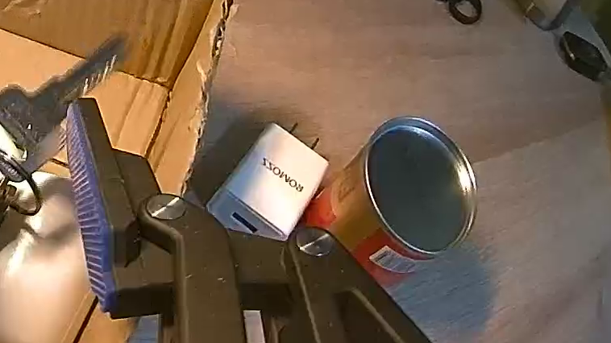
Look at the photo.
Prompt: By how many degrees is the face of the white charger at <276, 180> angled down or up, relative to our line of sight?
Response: up by 27 degrees

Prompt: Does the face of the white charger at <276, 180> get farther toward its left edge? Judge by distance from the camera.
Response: no

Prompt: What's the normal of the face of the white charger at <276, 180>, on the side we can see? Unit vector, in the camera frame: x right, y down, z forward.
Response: x=0.43, y=-0.44, z=-0.79

